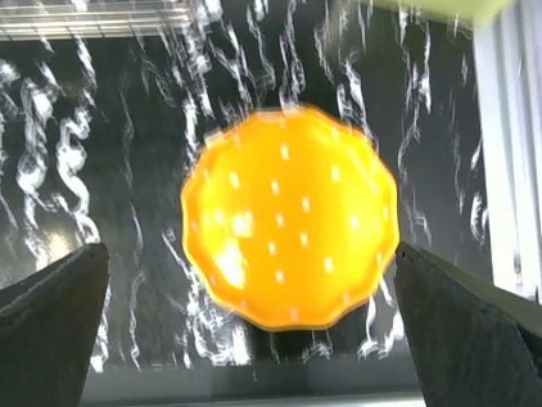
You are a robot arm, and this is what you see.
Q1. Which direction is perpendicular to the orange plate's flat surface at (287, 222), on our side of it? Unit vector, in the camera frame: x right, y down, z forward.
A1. (0.04, -0.02, -1.00)

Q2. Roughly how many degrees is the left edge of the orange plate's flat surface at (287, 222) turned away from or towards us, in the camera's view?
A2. 4° towards us

